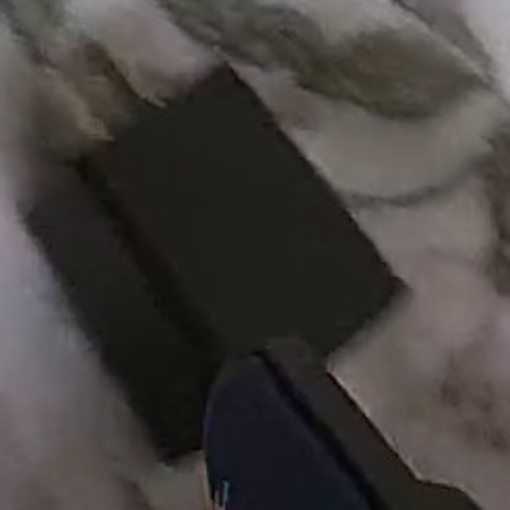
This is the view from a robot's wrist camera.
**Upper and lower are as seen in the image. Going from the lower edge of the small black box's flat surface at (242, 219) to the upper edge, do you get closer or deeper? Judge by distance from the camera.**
deeper

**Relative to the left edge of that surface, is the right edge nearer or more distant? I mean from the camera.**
more distant

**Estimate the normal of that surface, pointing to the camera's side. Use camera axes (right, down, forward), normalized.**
x=0.48, y=-0.37, z=-0.80

